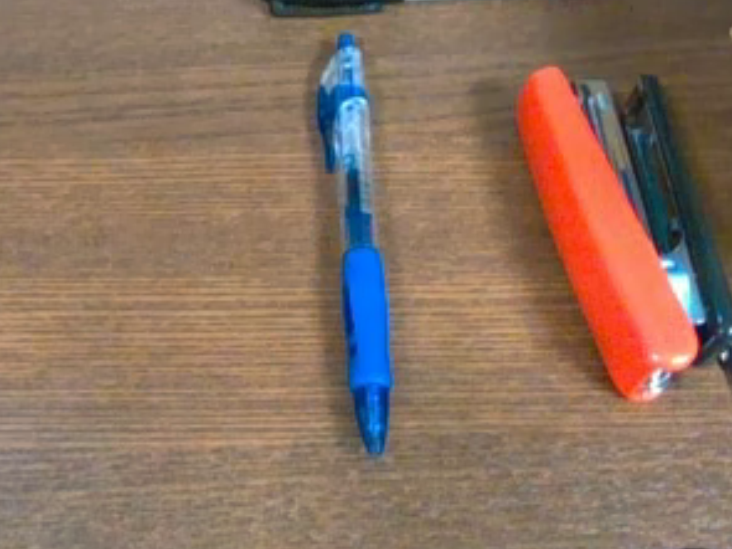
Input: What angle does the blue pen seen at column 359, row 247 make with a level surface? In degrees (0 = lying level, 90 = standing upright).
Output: 2°.
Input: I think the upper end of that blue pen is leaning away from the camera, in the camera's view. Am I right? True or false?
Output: True.
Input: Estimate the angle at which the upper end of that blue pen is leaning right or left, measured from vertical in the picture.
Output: Left by 6°.
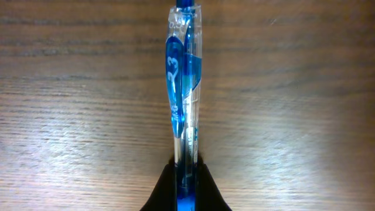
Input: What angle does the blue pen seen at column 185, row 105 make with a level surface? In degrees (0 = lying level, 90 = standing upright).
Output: 5°.
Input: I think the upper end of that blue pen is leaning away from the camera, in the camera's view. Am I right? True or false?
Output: False.
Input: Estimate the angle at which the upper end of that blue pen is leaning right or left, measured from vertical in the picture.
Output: 0°.
